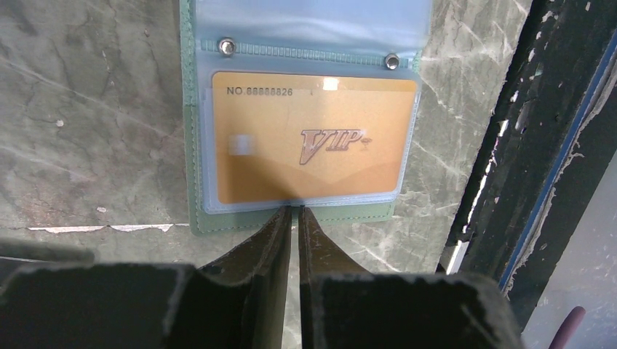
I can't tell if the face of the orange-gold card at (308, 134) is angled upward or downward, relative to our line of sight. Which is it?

down

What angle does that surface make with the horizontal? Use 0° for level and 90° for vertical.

3°

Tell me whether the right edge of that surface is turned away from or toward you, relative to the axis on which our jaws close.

away

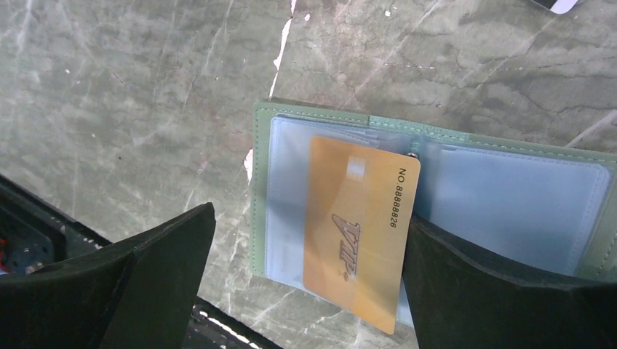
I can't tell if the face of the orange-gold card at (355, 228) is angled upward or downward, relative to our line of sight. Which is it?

down

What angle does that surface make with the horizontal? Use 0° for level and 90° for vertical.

14°

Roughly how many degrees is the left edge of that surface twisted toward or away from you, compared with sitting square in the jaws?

34° away

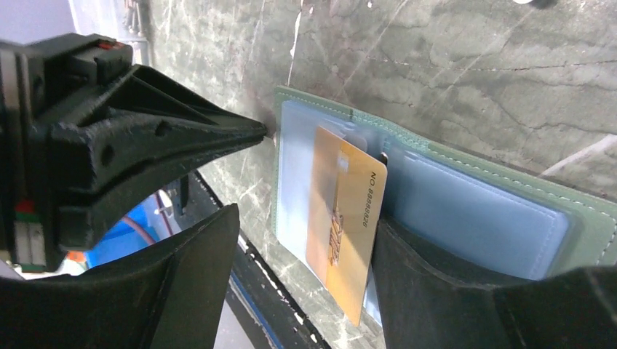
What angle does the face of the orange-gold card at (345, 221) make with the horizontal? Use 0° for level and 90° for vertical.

6°

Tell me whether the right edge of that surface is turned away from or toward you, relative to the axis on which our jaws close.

toward

